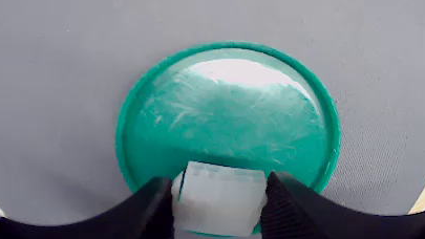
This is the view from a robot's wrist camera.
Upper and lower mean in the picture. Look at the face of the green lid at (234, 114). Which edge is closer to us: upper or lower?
Upper.

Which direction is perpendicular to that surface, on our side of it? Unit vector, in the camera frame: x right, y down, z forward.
x=-0.04, y=0.19, z=-0.98

